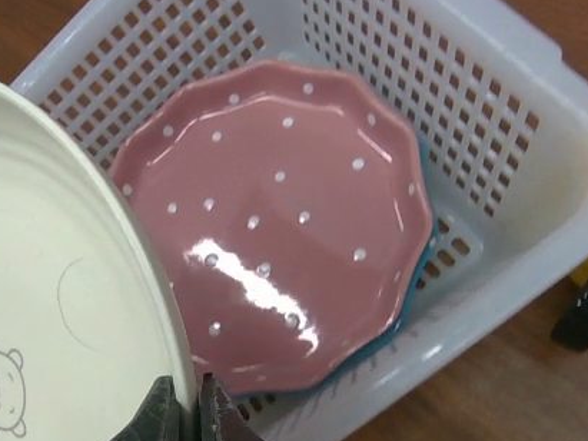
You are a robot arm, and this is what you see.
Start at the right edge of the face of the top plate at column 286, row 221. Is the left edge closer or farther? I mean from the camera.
farther

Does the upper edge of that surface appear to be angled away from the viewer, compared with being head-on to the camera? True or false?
true

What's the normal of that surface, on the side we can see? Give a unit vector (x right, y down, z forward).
(-0.23, -0.36, -0.90)

